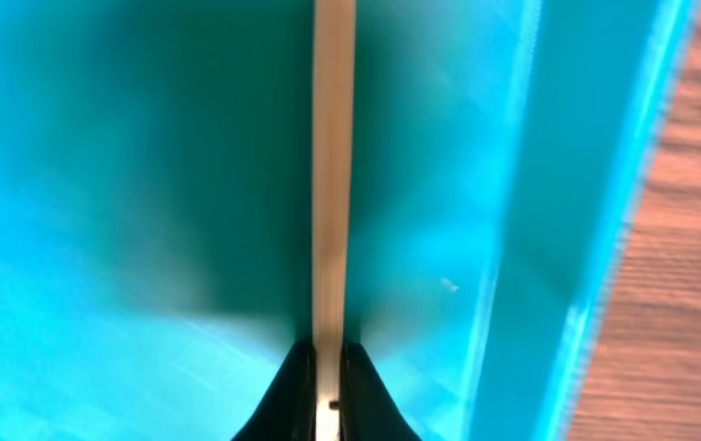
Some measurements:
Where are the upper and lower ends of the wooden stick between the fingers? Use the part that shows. (334,0) and (326,440)
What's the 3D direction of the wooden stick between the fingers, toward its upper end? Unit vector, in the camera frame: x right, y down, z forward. (0.03, -0.95, -0.32)
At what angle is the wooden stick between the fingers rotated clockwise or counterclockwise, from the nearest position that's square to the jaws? 1 degree CW
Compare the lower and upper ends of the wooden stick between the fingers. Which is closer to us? upper
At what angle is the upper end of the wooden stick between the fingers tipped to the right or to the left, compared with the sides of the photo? 1 degree right
